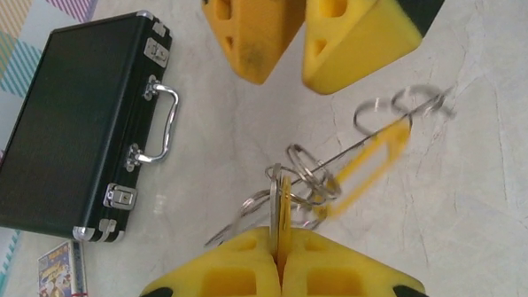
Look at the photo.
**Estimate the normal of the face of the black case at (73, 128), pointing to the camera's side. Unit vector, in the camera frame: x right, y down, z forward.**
(-0.42, -0.27, -0.86)

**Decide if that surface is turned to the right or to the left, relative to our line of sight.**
Left

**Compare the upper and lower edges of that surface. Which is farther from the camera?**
Upper

